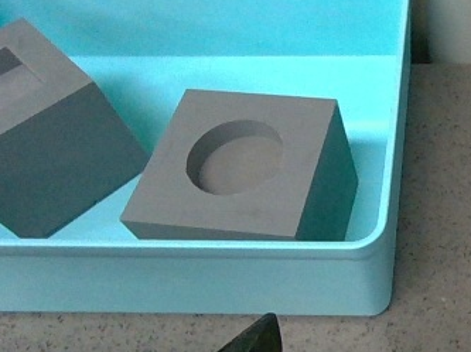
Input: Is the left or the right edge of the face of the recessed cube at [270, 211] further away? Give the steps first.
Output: Normal (right, down, forward): x=-0.30, y=-0.59, z=-0.75
Result: left
